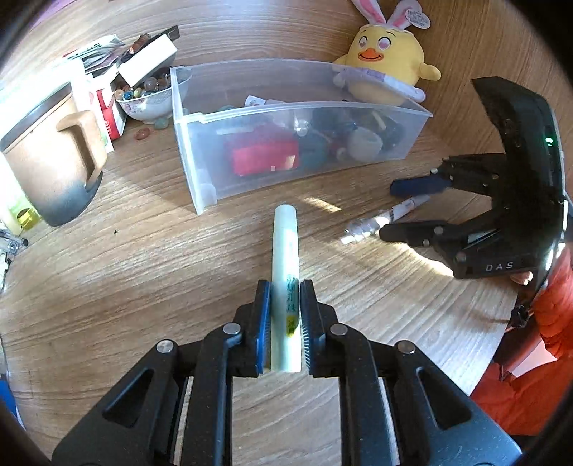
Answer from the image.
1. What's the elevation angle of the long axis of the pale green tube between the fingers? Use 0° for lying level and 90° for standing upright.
1°
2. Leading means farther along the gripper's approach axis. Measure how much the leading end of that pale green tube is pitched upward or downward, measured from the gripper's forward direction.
Up by 39°
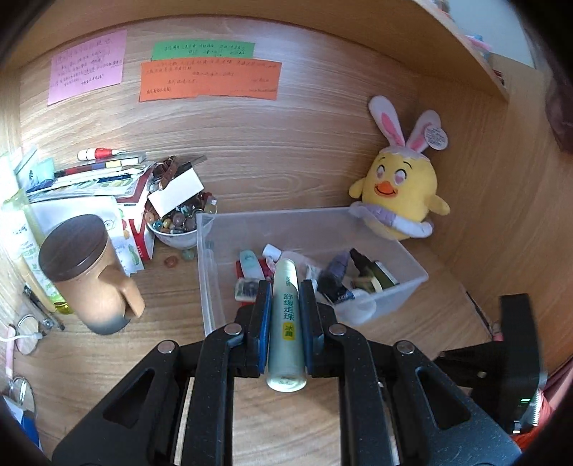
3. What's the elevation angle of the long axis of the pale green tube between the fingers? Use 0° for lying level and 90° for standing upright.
13°
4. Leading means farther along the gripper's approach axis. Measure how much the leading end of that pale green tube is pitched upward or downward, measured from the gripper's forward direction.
Up by 9°
